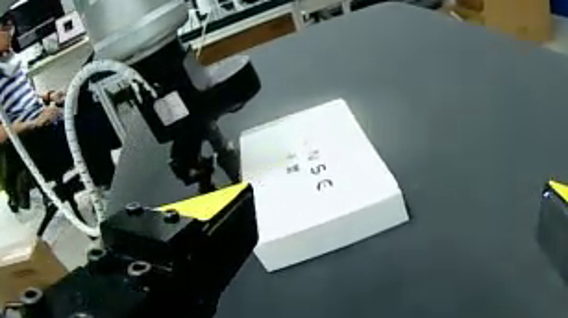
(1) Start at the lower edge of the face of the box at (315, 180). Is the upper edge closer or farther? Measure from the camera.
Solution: farther
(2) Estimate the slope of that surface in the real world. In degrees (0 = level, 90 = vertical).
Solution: 1°
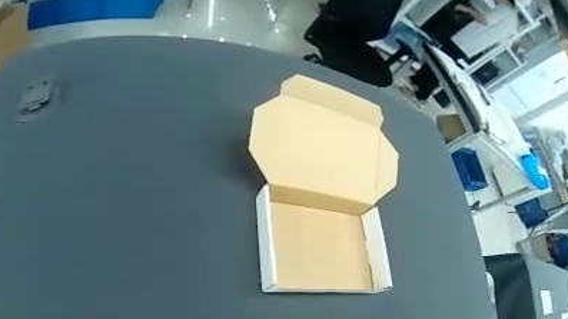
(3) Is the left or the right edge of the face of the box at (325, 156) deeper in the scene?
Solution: right
